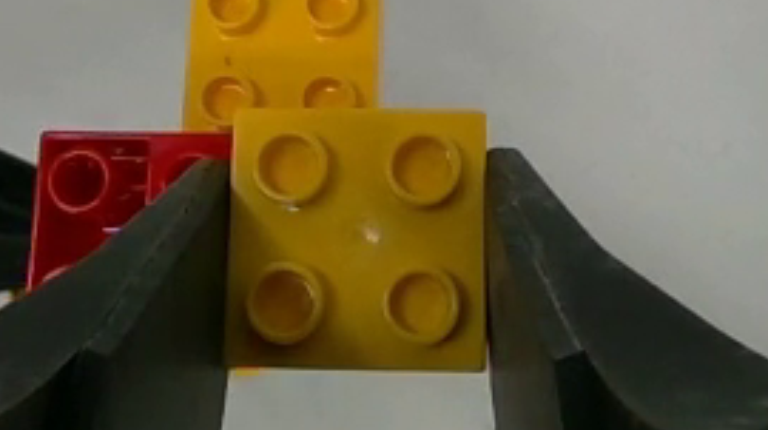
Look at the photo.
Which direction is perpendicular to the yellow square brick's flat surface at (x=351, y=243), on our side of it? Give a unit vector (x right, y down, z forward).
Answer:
x=-0.05, y=-0.10, z=-0.99
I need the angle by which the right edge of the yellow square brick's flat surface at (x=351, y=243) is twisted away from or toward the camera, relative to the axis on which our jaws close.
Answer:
1 degree toward
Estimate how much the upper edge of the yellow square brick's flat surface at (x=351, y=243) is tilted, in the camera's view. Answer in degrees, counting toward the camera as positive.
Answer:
-4
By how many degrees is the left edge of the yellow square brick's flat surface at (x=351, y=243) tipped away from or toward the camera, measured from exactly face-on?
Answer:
4 degrees away
